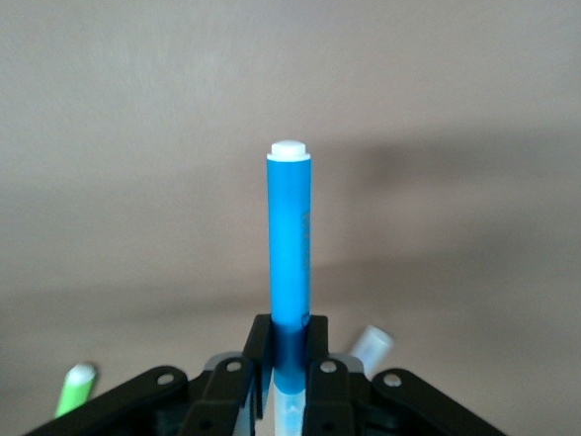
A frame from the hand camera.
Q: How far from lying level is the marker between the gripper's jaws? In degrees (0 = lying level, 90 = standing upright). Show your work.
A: Ends: upper [290, 140]; lower [287, 435]
Axis, lower to upper (right, down, forward): (0.01, -0.96, -0.29)
Up: (-0.09, 0.28, -0.96)
Result: 1°
